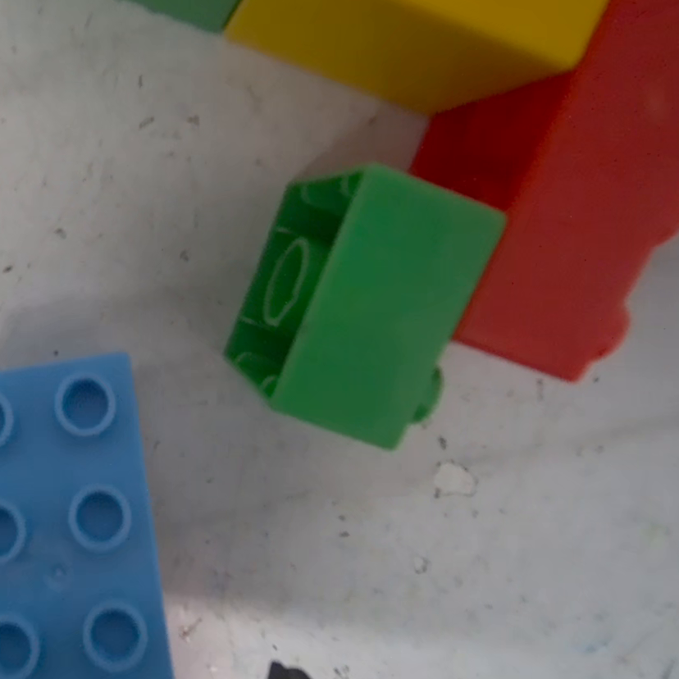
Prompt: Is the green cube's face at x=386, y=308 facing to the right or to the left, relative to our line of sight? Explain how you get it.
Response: Normal (right, down, forward): [0.35, 0.19, -0.92]
Result: to the right

